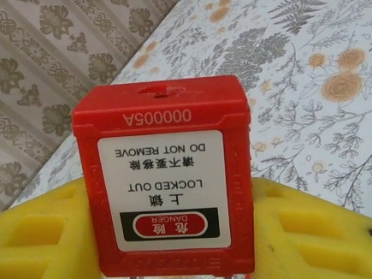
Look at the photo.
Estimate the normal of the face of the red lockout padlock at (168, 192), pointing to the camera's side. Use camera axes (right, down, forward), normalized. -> (0.00, 0.41, -0.91)
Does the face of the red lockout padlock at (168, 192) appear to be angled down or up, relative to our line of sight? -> down
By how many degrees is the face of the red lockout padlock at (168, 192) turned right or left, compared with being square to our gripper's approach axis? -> 3 deg left
